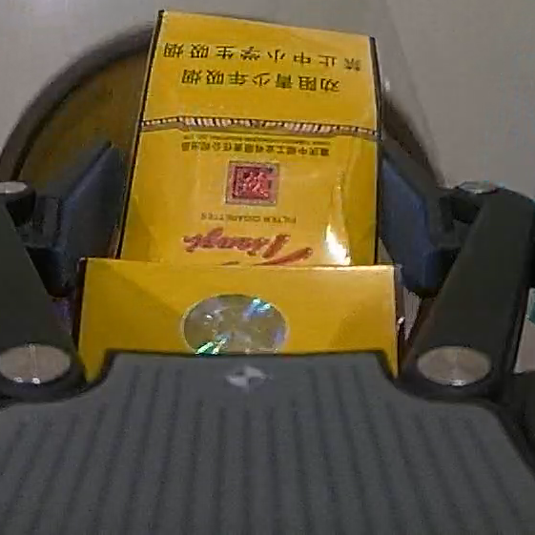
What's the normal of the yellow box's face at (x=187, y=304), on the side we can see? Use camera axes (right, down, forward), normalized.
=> (-0.02, -0.13, -0.99)
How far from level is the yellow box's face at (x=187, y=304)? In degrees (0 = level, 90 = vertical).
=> 17 degrees.
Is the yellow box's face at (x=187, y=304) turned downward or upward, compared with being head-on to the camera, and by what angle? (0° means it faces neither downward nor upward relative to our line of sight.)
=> 5 degrees upward.
